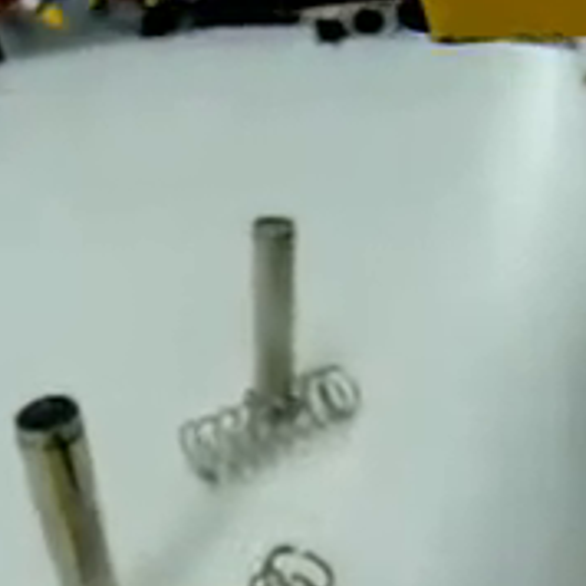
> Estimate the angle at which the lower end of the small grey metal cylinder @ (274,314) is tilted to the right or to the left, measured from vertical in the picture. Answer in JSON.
{"direction": "none", "degrees": 0}
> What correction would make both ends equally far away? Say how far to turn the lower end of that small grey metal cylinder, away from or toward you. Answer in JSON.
{"turn": "toward", "degrees": 28}
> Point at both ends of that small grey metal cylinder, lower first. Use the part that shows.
(273,409) and (274,218)
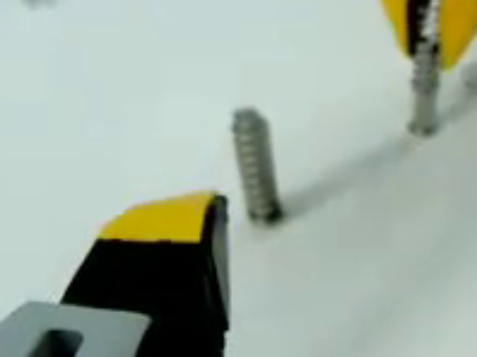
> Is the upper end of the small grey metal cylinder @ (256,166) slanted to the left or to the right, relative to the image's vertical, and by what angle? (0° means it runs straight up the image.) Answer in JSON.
{"direction": "left", "degrees": 9}
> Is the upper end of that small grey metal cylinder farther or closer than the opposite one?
Closer.
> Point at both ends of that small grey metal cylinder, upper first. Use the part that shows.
(247,108) and (266,223)
